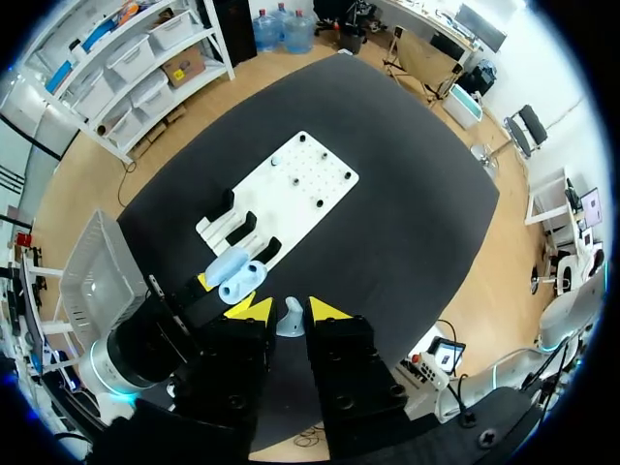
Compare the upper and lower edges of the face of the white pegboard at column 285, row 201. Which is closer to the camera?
the lower edge
